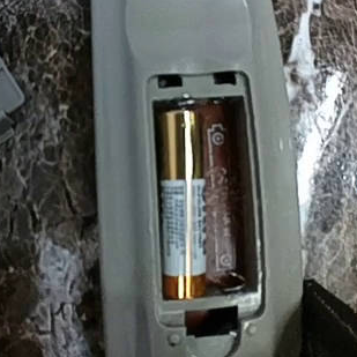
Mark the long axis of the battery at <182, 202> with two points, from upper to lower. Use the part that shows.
<178, 104> and <184, 299>
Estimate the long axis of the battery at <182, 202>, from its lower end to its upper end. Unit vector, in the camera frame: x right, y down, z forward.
x=-0.04, y=-1.00, z=-0.01
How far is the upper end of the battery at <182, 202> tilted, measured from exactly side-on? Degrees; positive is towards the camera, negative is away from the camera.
4
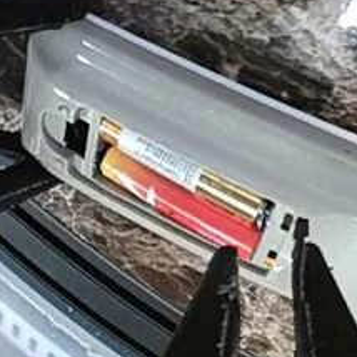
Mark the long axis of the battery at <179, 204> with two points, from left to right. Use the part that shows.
<102, 157> and <258, 247>
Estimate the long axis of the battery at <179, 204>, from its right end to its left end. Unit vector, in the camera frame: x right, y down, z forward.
x=-0.85, y=-0.49, z=0.19
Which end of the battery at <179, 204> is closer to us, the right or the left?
Right.
